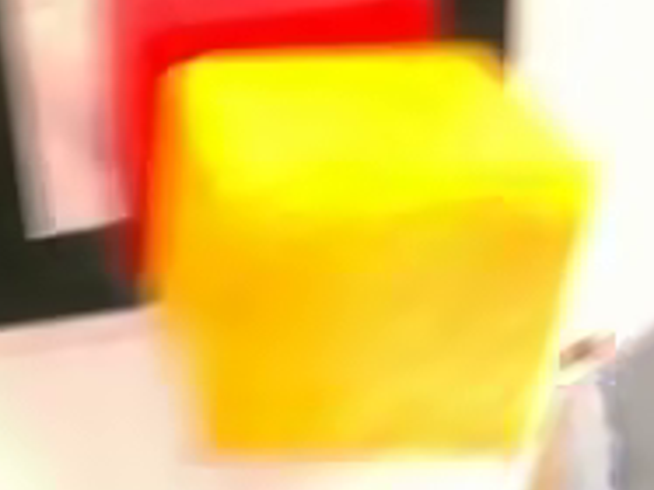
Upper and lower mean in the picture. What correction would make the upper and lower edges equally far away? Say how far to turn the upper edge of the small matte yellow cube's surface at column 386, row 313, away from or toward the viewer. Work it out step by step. Normal (right, down, forward): (0.23, 0.48, -0.85)
Result: turn it 33 deg away from the viewer
